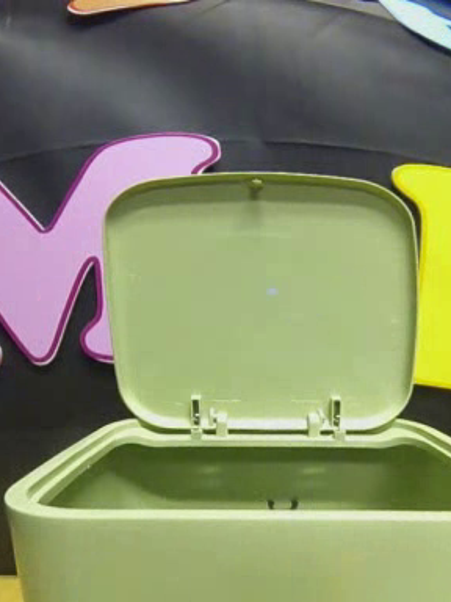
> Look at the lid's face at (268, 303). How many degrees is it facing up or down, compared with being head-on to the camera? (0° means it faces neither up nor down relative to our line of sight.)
Up by 2°
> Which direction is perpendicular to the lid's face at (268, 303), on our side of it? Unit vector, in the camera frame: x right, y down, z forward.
[-0.03, -0.05, -1.00]
